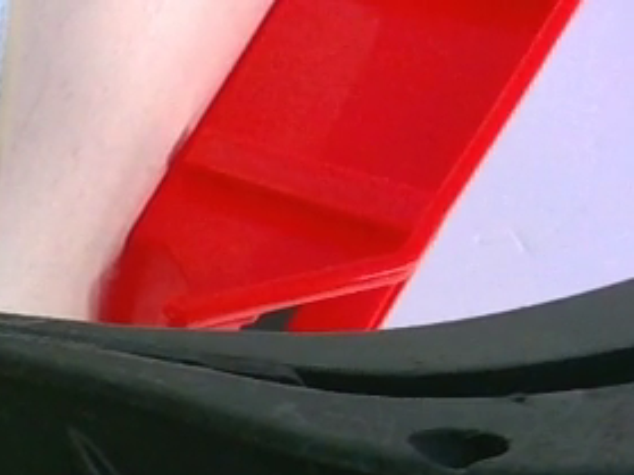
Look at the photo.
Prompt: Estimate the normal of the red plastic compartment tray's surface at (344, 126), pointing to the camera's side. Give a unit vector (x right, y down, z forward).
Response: x=0.10, y=-0.60, z=-0.79

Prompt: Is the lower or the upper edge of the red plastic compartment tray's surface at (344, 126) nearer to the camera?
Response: The lower edge.

